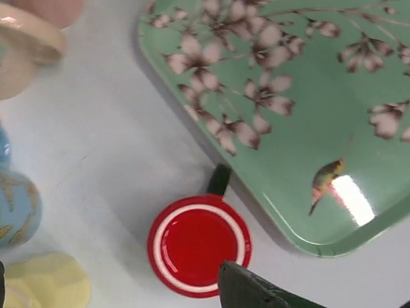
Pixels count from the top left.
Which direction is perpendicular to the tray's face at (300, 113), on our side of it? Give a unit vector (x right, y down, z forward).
[0.05, -0.16, -0.99]
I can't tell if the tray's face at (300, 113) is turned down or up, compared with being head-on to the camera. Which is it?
up
